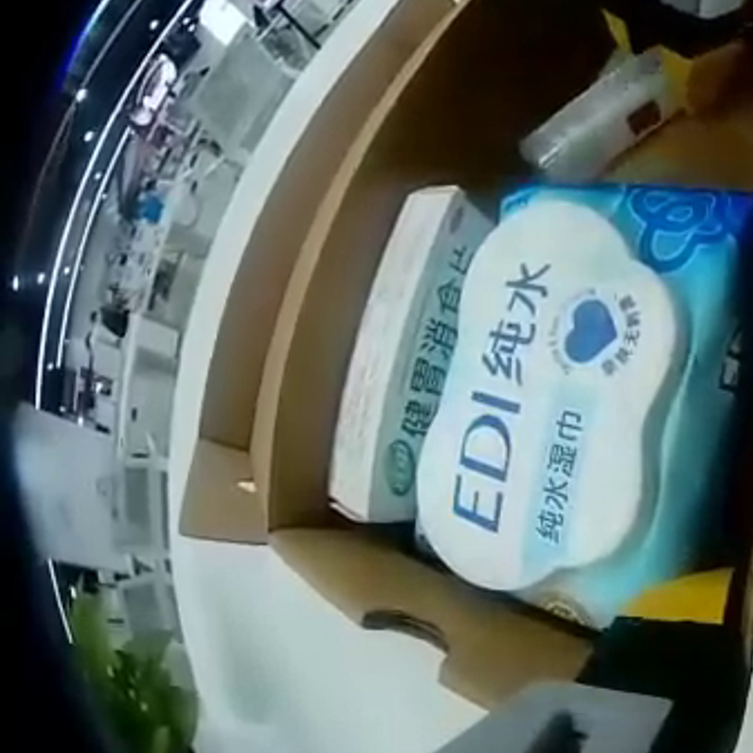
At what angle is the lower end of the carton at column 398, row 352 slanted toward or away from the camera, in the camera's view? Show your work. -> Ends: lower column 366, row 523; upper column 458, row 189
Axis, upper to lower (right, down, forward): x=-0.28, y=0.96, z=0.00
Result: 3° toward the camera.
